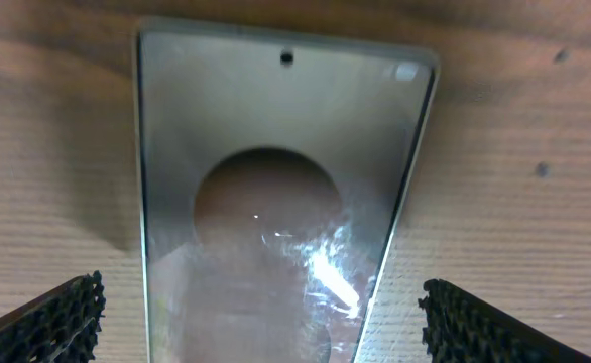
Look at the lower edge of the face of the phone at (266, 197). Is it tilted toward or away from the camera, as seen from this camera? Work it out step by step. Normal (right, down, forward): [0.09, 0.37, -0.92]
Result: Away
